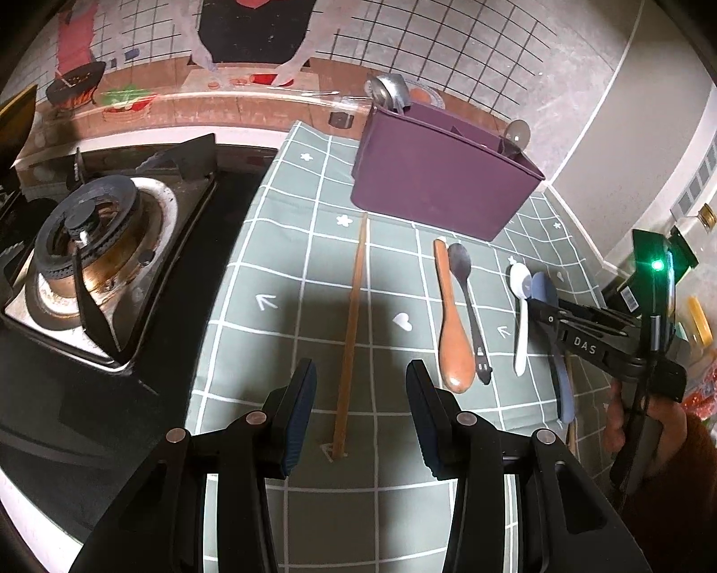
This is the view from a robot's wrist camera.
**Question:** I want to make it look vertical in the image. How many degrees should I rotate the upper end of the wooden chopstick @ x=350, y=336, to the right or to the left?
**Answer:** turn it left by 7°

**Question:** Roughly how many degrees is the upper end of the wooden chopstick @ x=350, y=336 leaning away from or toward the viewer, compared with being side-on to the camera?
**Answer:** away by 35°

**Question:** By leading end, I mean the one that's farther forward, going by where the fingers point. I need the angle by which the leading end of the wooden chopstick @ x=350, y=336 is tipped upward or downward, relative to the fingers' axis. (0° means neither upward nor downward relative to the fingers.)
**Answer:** up by 37°

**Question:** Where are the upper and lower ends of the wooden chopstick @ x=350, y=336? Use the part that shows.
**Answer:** x=365, y=213 and x=336, y=459

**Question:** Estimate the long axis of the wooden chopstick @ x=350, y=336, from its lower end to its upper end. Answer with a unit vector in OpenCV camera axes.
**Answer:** [0.09, -0.77, 0.63]

